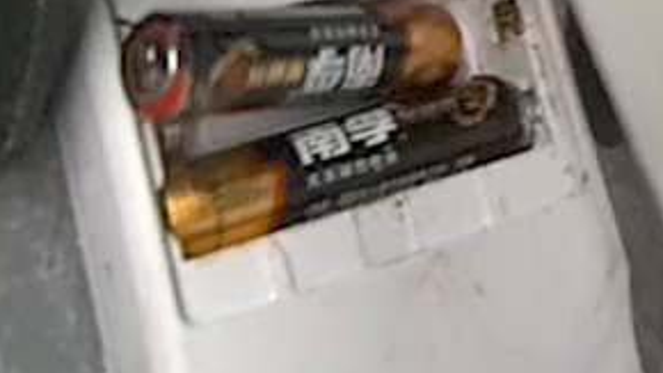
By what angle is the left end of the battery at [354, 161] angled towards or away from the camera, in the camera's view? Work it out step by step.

Ends: left [164, 220]; right [531, 107]
Axis, right to left (right, down, forward): x=-0.89, y=0.24, z=-0.40
Result: Towards by 25 deg.

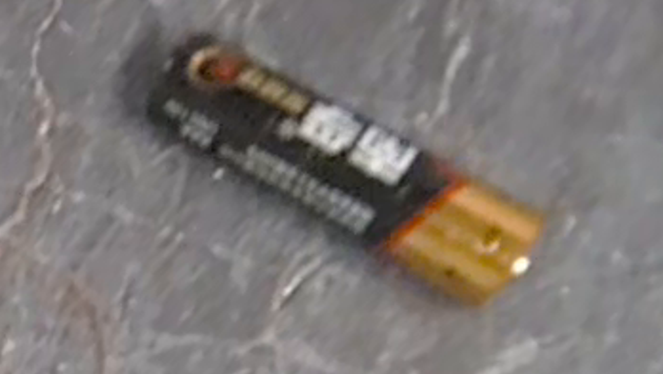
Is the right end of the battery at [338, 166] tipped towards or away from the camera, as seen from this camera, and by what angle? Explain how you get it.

Ends: right [523, 272]; left [164, 68]
Axis, left to right (right, down, forward): x=0.84, y=0.54, z=-0.04
Result: Towards by 2 deg.

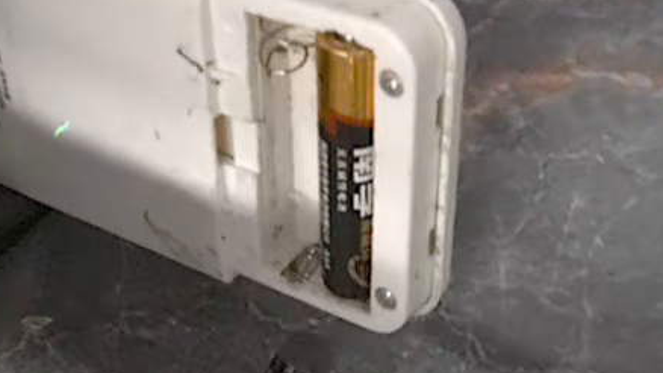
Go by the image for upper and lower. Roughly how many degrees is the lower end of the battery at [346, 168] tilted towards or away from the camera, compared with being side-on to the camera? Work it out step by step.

Ends: lower [346, 301]; upper [346, 33]
Axis, upper to lower (right, down, forward): x=0.01, y=0.79, z=0.61
Result: Away by 37 deg.

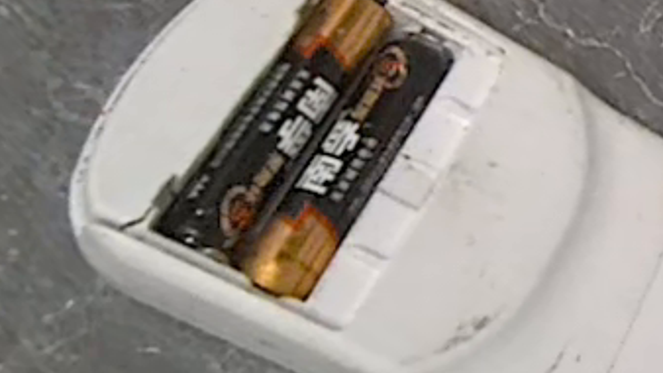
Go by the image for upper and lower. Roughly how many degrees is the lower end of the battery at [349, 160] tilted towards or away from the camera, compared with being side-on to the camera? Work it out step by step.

Ends: lower [265, 293]; upper [427, 36]
Axis, upper to lower (right, down, forward): x=-0.46, y=0.82, z=-0.33
Result: Towards by 20 deg.

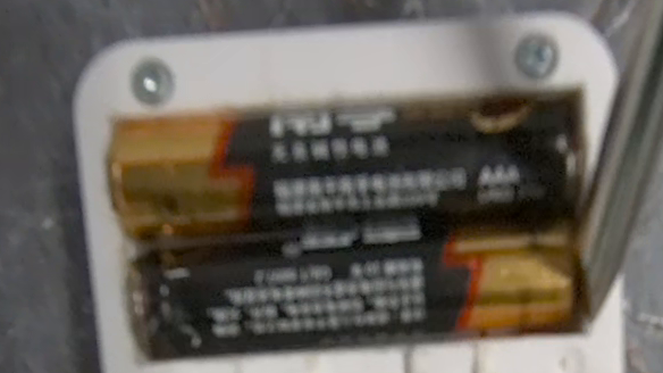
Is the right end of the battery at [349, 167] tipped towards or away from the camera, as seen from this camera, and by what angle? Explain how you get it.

Ends: right [581, 153]; left [110, 182]
Axis, left to right (right, down, forward): x=1.00, y=-0.07, z=-0.04
Result: Towards by 1 deg.

